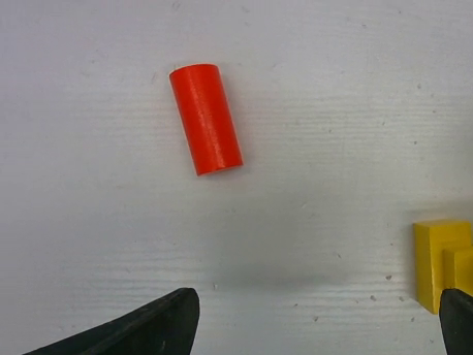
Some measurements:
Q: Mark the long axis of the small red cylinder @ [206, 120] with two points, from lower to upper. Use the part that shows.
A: [221, 170] and [190, 65]
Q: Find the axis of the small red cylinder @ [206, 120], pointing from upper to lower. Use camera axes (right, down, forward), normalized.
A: (0.26, 0.97, -0.01)
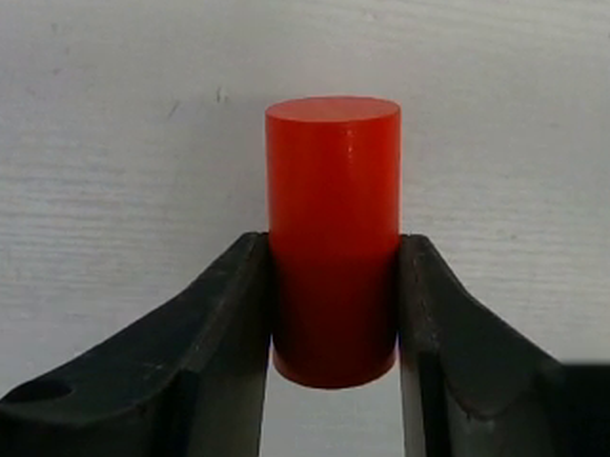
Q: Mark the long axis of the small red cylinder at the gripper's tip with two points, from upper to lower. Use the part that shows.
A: [336, 97] and [332, 389]
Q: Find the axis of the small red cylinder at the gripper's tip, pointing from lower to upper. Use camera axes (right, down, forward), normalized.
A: (0.00, -0.94, -0.34)
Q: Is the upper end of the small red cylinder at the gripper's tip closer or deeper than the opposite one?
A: Closer
